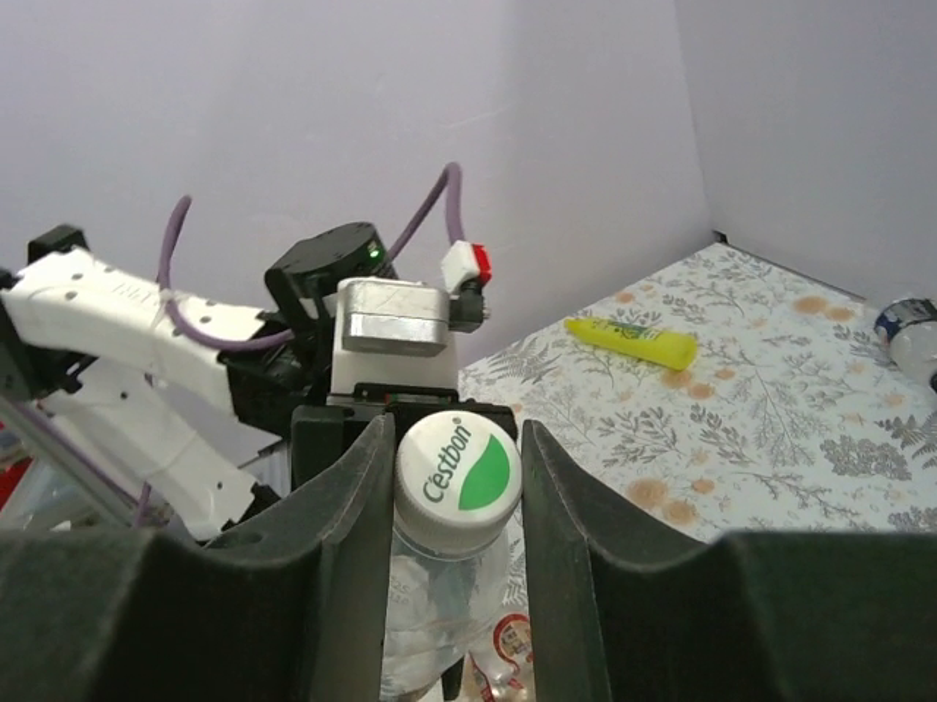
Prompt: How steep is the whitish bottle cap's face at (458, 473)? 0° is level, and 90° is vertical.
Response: 35°.

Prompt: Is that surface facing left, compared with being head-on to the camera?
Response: No.

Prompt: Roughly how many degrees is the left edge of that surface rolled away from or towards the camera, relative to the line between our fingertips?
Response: 9° towards.

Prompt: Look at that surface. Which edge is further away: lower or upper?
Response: Upper.

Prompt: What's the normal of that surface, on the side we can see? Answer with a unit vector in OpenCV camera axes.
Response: x=0.16, y=-0.60, z=-0.78

